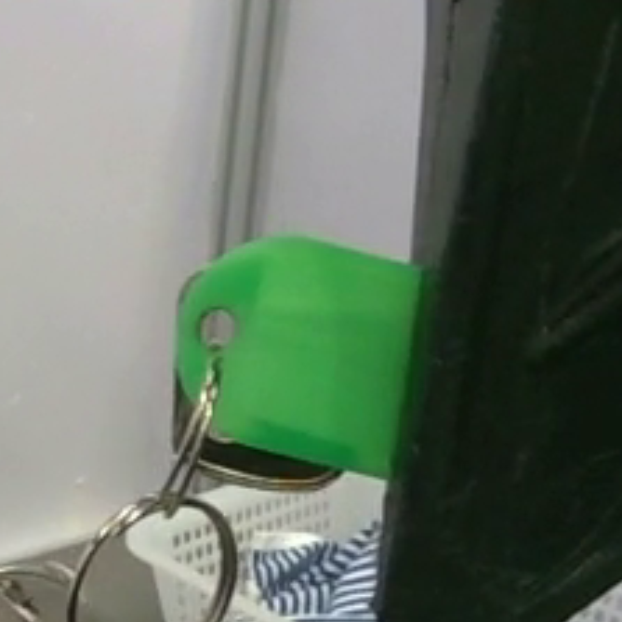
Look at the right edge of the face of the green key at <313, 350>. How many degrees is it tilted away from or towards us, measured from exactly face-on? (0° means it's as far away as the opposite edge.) 8° away from us.
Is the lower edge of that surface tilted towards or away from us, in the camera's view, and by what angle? 7° away from us.
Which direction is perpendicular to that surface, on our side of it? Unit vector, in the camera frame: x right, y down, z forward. [0.13, 0.09, -0.99]
